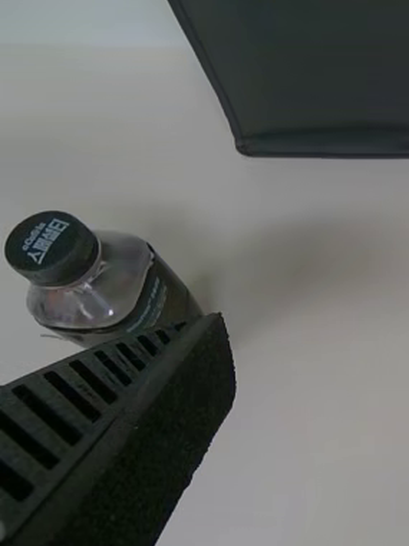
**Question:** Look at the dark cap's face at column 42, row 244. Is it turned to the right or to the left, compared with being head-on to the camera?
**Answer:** Left.

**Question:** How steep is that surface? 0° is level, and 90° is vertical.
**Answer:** 1 degree.

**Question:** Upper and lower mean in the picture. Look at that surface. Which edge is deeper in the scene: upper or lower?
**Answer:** Upper.

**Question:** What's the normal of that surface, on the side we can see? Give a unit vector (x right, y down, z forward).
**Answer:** x=-0.32, y=-0.45, z=-0.83

